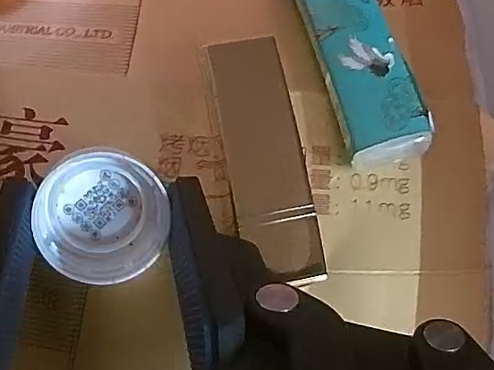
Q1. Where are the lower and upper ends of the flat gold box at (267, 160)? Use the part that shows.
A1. (289, 284) and (240, 37)

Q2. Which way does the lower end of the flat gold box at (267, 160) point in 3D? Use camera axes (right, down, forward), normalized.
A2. x=0.17, y=0.94, z=-0.28

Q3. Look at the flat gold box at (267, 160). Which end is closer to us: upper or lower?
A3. Lower.

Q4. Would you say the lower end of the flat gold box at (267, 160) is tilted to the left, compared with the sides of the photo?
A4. No.

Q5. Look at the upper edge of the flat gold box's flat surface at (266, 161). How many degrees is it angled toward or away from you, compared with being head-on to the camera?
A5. 20 degrees away.

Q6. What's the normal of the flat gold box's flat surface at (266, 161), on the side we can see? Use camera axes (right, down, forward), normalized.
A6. x=0.10, y=-0.30, z=-0.95

